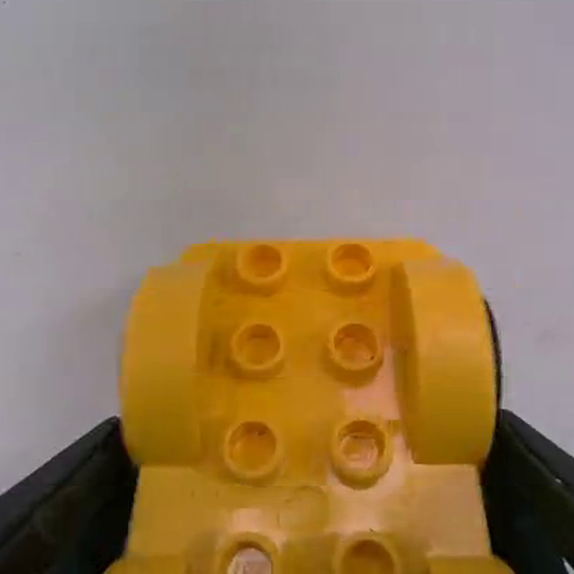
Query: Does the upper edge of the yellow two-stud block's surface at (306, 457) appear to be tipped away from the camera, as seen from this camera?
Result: yep
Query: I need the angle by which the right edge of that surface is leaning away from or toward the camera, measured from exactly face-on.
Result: away by 2 deg
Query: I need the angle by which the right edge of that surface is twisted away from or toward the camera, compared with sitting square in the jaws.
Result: away by 2 deg
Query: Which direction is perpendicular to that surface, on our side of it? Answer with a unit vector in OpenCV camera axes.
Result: (0.00, -0.43, -0.90)
